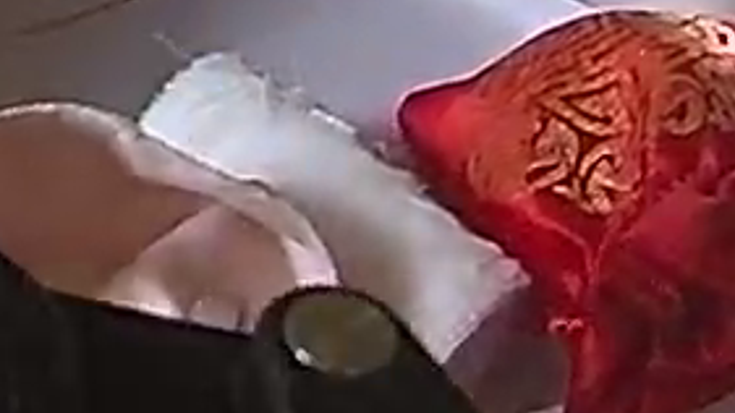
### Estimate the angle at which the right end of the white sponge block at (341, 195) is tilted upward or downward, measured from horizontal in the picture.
downward by 40 degrees

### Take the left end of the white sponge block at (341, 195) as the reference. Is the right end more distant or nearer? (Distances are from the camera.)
nearer

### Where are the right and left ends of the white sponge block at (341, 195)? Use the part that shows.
(497, 325) and (181, 64)

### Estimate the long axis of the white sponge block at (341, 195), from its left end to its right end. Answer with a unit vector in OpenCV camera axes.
x=0.73, y=0.59, z=-0.35

